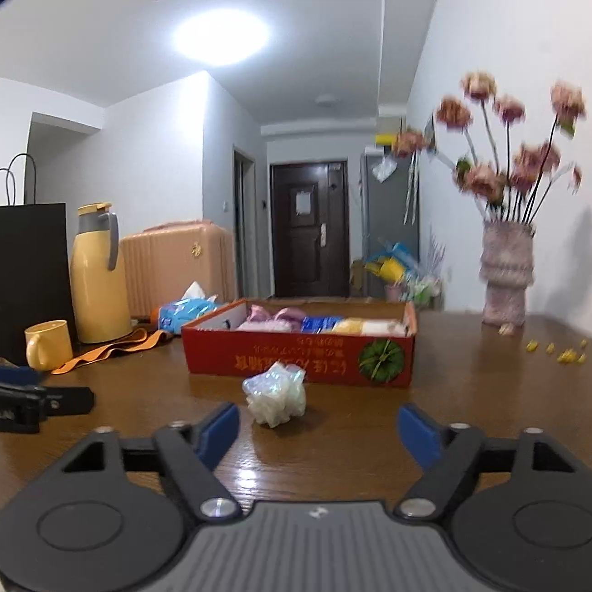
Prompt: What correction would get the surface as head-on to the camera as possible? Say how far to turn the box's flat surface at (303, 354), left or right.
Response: turn it 17 degrees right

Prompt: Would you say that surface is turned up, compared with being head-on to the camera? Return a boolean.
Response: false

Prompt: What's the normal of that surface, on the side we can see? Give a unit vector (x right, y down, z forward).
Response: (-0.29, 0.20, -0.93)

